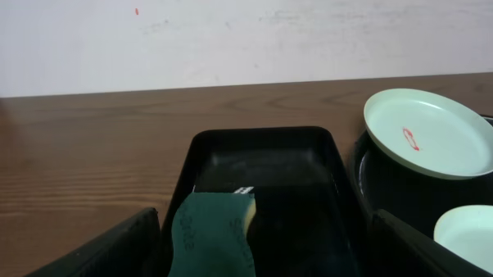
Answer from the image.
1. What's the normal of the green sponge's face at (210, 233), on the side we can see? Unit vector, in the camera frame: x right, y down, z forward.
x=-0.06, y=-0.82, z=-0.58
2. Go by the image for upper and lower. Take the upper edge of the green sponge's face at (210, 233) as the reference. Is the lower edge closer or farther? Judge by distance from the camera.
closer
